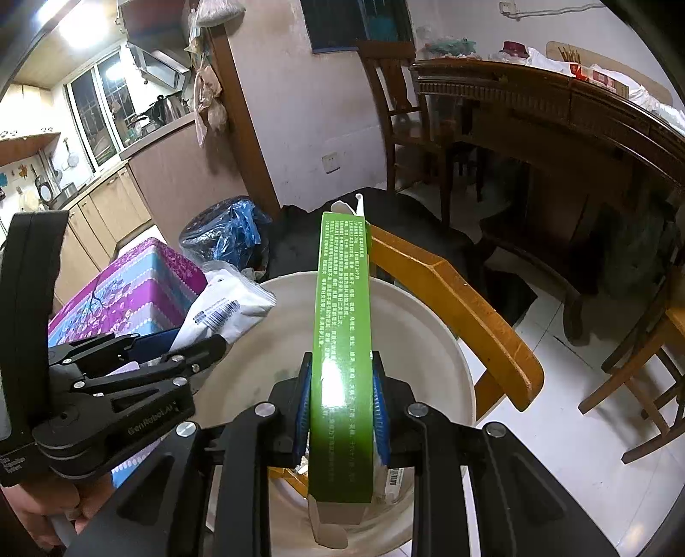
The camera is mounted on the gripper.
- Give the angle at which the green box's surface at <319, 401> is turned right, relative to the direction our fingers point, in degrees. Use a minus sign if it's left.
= 2
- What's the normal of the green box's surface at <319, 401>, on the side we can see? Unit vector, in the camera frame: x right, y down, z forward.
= x=0.03, y=-0.53, z=-0.85
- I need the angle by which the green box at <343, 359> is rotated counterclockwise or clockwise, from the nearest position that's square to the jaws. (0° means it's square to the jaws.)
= 0°
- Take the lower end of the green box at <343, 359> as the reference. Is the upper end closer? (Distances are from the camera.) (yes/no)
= no
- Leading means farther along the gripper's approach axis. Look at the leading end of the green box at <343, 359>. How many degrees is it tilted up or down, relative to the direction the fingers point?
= 47° up
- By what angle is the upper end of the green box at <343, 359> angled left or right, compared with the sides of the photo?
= 0°
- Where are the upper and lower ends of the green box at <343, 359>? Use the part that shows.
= <343, 212> and <342, 503>
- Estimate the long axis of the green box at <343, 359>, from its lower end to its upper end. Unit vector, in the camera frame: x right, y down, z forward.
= x=0.00, y=-0.85, z=0.53
